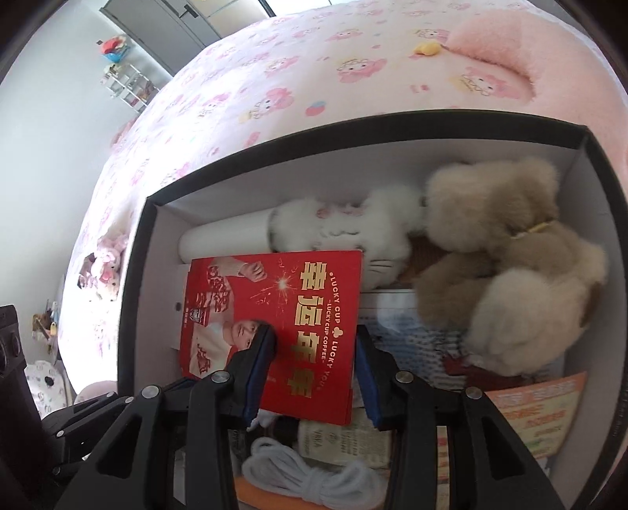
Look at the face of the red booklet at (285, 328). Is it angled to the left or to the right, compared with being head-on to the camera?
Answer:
to the left
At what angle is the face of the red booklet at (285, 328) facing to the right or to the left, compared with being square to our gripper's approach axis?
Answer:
to the left by 30°
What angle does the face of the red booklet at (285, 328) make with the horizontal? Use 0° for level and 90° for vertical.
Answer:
5°
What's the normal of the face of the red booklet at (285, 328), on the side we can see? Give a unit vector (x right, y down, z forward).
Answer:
x=-0.42, y=-0.30, z=-0.86
